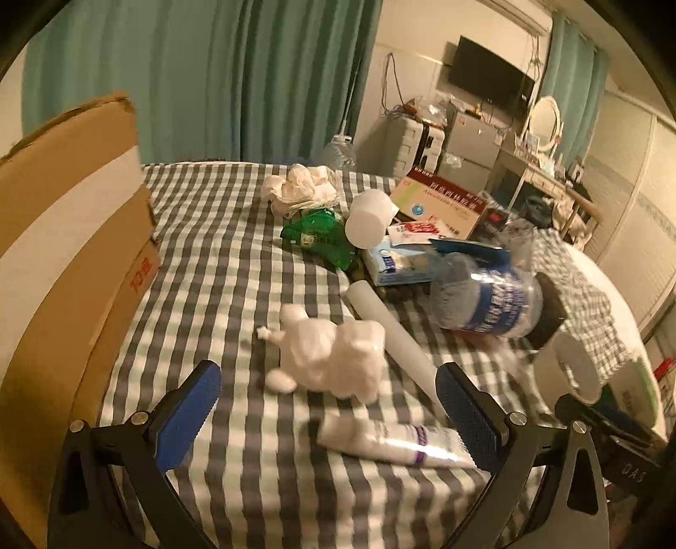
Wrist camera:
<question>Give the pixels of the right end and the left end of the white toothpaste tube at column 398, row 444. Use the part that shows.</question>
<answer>column 478, row 452 and column 320, row 428</answer>
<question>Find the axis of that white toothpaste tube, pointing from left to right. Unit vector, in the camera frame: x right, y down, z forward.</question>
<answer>(0.95, 0.30, 0.01)</answer>
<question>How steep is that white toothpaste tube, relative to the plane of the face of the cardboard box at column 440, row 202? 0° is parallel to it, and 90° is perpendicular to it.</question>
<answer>22 degrees</answer>
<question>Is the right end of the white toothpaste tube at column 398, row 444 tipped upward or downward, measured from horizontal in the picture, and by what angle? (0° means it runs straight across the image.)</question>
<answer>Down by 9 degrees</answer>
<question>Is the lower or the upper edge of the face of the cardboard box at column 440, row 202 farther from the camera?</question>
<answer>Upper</answer>
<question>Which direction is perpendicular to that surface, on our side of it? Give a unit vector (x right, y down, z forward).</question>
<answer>(-0.27, -0.33, -0.90)</answer>
